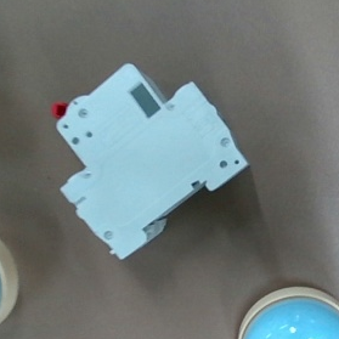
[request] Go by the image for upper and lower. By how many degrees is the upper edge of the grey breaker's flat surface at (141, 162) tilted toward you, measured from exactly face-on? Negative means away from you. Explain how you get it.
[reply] Normal (right, down, forward): (-0.21, 0.00, -0.98)
Result: -1
